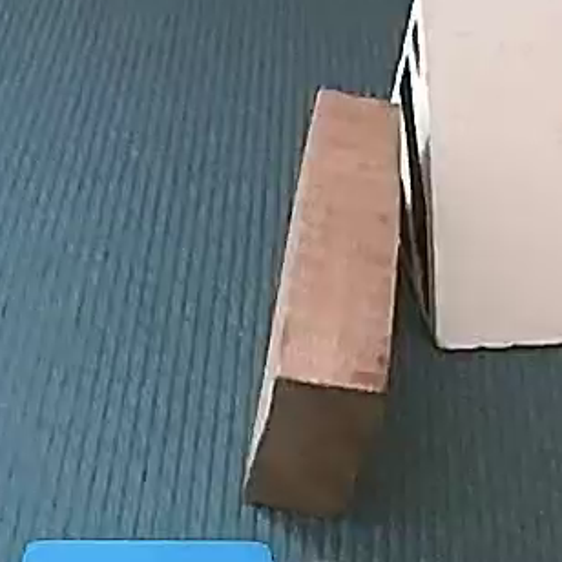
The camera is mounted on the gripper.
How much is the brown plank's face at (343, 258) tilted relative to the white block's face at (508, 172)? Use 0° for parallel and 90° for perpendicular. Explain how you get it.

Normal (right, down, forward): x=0.13, y=-0.68, z=-0.72
Other normal: x=0.19, y=0.03, z=-0.98
Result: 45°

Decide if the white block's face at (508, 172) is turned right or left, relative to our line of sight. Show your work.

Normal (right, down, forward): x=0.19, y=0.03, z=-0.98
Result: Right

